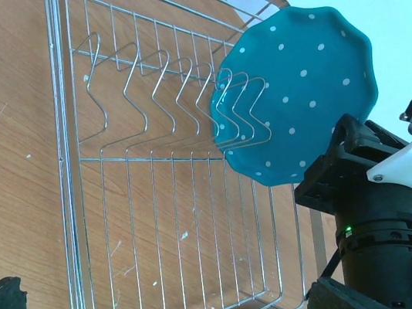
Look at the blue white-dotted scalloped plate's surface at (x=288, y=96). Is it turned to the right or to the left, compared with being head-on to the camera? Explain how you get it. Normal (right, down, forward): (-0.59, 0.01, -0.80)
Result: left
